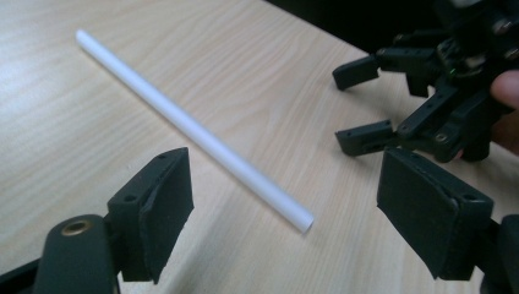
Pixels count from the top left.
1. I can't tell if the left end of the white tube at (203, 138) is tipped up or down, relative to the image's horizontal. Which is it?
Up
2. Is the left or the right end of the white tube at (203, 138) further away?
Left
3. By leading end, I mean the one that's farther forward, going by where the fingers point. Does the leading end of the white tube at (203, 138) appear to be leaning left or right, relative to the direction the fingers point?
Left
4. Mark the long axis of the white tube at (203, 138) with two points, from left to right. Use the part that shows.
(75, 33) and (310, 225)
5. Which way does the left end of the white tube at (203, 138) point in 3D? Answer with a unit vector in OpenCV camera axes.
x=-0.77, y=-0.59, z=0.23
